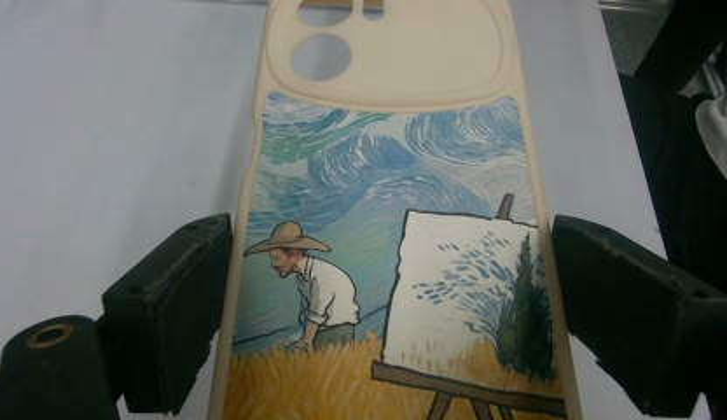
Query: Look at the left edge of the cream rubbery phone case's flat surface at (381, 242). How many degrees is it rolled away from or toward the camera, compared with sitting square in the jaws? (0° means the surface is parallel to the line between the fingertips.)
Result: 0°
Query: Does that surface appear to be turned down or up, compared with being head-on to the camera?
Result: up
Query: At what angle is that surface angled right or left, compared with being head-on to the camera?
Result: 4° right
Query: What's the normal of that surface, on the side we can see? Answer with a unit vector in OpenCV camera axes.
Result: x=0.03, y=-0.37, z=-0.93
